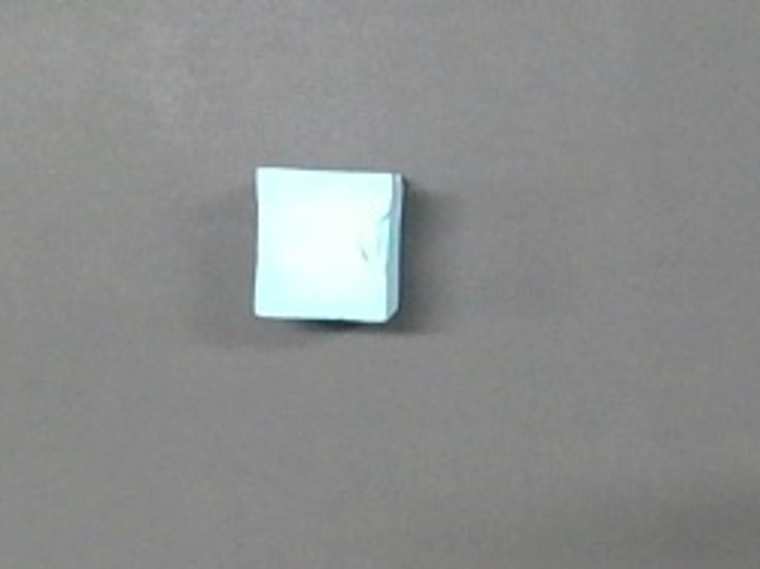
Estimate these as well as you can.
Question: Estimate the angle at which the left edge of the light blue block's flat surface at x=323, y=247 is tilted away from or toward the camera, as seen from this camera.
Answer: Away by 9°

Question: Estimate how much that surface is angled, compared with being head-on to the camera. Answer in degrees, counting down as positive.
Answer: -5

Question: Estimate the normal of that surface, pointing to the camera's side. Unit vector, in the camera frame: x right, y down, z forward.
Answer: (-0.10, -0.05, -0.99)

